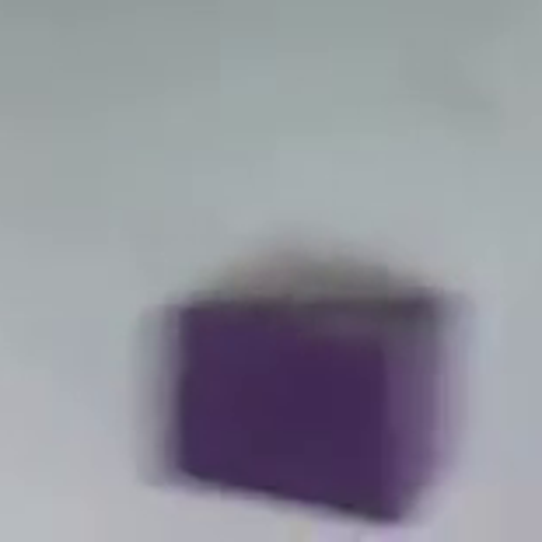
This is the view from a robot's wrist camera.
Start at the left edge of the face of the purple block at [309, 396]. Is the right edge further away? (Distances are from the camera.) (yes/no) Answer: yes
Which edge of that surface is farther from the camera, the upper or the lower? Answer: lower
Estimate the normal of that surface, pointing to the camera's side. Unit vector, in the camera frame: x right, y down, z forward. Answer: [0.47, 0.20, -0.86]
